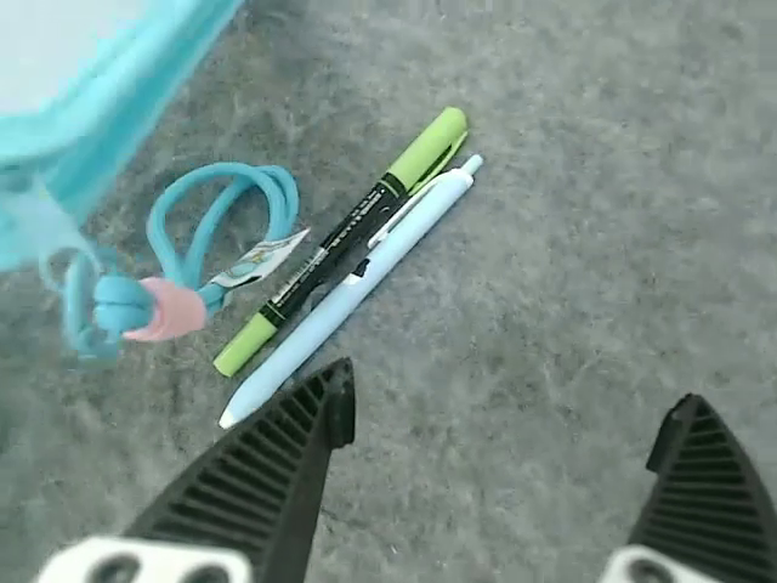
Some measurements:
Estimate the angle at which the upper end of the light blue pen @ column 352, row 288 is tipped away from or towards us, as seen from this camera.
Away by 5 deg
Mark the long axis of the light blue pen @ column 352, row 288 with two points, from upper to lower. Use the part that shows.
column 477, row 154 and column 222, row 427
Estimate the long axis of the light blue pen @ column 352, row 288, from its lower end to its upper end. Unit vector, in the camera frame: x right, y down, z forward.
[0.67, -0.73, 0.12]
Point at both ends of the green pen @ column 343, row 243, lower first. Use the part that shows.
column 218, row 370 and column 466, row 115
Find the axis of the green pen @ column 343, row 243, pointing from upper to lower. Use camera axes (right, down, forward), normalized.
[-0.68, 0.72, -0.13]
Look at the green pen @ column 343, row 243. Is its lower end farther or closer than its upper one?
Closer
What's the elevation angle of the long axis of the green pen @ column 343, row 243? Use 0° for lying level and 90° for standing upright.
2 deg
